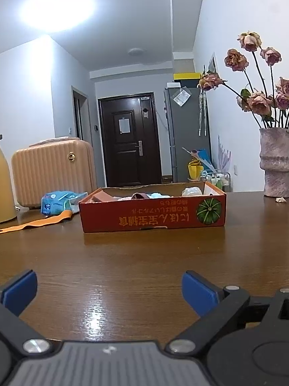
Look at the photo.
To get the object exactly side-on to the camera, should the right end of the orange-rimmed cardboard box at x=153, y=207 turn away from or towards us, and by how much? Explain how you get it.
Ends: right x=226, y=199; left x=80, y=215
Axis, left to right (right, down, forward): [0.99, -0.10, 0.13]
Result: turn it 10 degrees towards us

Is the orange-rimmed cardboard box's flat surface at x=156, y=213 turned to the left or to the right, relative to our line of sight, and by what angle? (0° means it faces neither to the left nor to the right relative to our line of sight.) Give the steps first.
Normal (right, down, forward): [-0.04, 0.24, -0.97]
Result: 0 degrees

